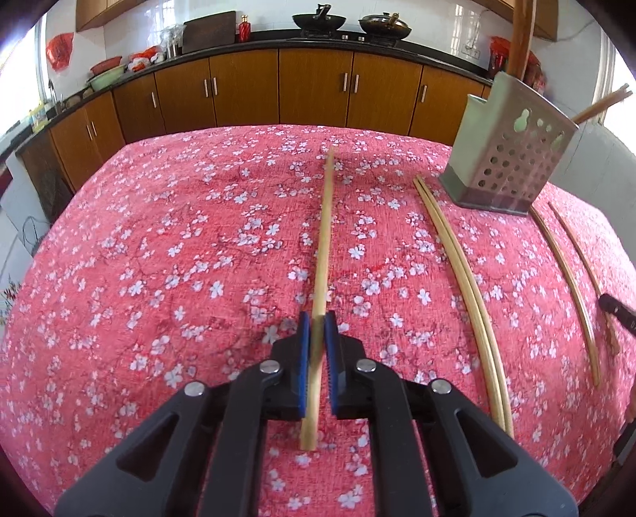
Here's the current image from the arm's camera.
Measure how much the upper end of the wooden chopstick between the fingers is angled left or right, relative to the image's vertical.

4 degrees right.

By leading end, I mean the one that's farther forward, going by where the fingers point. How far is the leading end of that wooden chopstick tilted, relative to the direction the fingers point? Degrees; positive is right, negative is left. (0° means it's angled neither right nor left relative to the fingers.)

5

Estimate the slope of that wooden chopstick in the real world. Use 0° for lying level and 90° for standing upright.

1 degree.

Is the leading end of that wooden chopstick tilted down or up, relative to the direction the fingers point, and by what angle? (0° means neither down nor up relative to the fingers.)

36 degrees up.

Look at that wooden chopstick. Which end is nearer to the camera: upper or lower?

Lower.

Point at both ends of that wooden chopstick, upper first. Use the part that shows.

(330, 146) and (308, 450)

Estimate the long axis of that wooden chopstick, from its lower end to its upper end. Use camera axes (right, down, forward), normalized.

[0.07, -0.77, 0.63]

